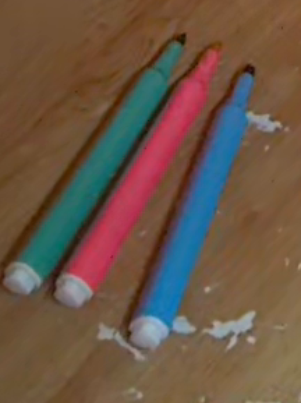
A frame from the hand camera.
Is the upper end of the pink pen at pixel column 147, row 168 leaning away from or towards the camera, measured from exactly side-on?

away

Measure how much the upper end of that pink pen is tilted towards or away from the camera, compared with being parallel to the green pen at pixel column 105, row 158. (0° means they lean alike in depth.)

away by 1 degree

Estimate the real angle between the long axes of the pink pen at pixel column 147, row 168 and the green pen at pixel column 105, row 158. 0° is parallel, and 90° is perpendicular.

1 degree

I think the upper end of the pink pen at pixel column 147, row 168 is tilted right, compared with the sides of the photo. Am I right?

yep

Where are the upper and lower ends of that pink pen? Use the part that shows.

column 219, row 49 and column 64, row 304

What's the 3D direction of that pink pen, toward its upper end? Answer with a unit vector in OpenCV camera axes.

[0.45, -0.78, 0.43]

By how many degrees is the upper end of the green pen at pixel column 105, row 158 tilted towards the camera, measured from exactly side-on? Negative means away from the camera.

-26

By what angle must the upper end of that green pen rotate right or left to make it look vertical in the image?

turn it left by 33 degrees

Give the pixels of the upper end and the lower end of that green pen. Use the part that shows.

column 182, row 39 and column 17, row 294

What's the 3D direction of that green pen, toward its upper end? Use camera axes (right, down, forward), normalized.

[0.45, -0.79, 0.42]

